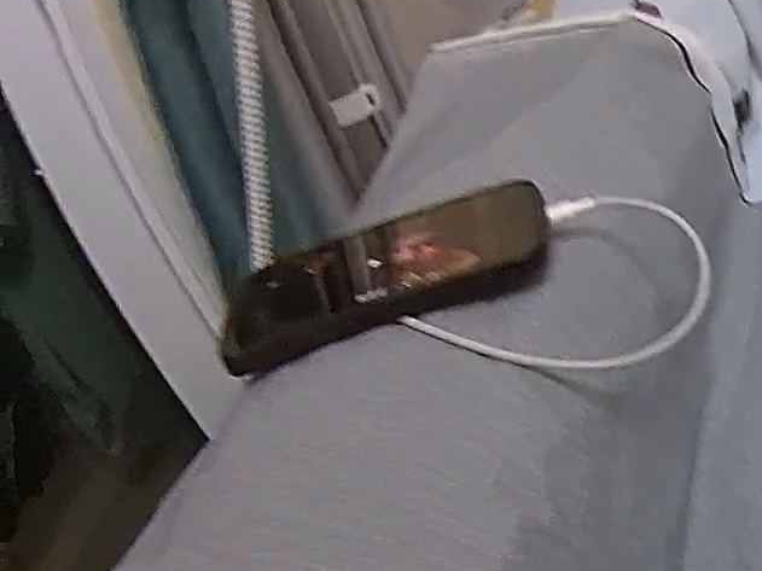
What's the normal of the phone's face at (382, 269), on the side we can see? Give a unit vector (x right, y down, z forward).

[-0.35, -0.79, -0.50]

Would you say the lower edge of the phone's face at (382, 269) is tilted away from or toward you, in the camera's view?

toward me

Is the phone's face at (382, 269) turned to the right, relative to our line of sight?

nope

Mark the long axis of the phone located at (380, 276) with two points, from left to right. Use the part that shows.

(215, 335) and (549, 224)

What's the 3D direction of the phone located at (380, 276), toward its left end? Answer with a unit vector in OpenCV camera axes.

[-0.94, 0.27, 0.23]

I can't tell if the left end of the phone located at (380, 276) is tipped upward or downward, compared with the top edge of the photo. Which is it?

downward

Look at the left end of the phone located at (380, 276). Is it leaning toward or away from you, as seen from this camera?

away from me

